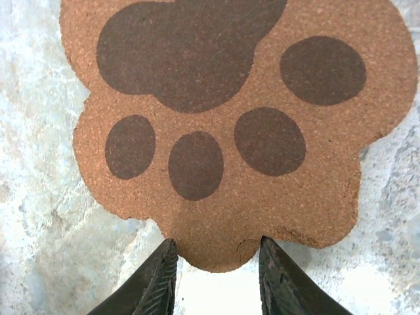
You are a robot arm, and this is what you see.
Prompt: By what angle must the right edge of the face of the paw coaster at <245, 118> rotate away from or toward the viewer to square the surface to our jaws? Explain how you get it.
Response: Normal (right, down, forward): x=-0.21, y=0.12, z=-0.97
Line between the fingertips: x=1.00, y=-0.01, z=-0.03
Result: turn it 11 degrees away from the viewer

